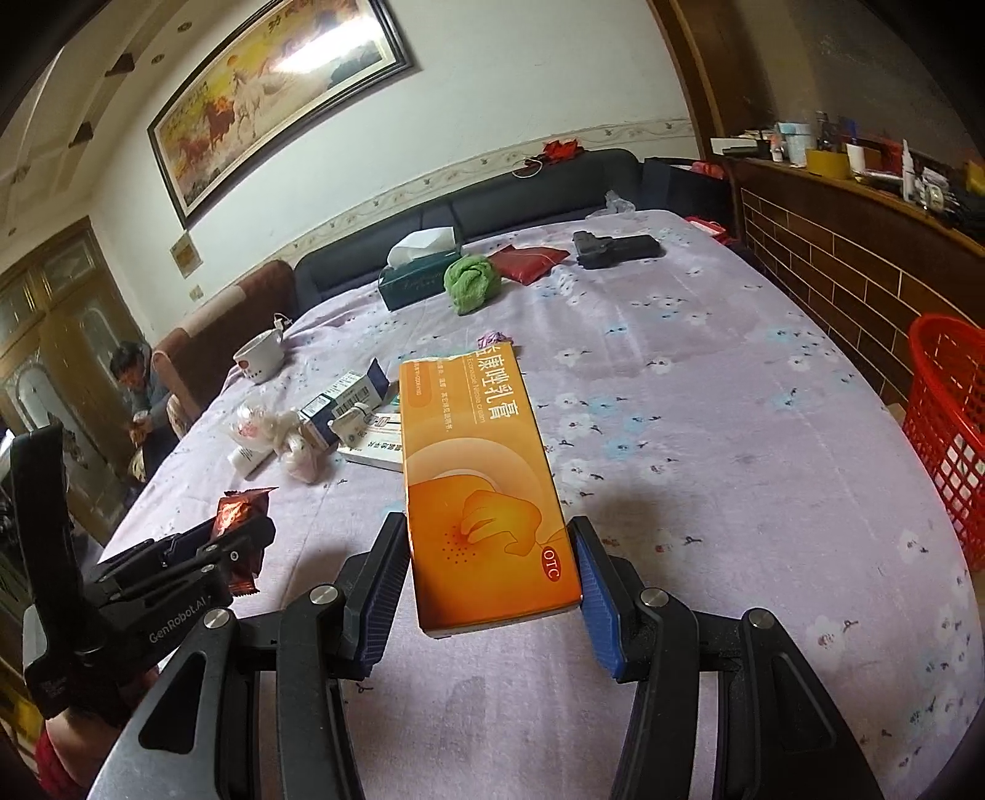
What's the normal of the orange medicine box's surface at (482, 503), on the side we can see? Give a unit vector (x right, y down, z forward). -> [-0.06, -0.59, -0.80]
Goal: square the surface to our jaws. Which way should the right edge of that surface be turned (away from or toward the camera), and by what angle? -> Turn it away from the camera by 4 degrees
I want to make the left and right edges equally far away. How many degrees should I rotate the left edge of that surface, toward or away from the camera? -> Turn it toward the camera by 5 degrees
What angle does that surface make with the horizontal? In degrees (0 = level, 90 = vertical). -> 23 degrees
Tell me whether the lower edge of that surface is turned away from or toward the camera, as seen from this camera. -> Toward the camera
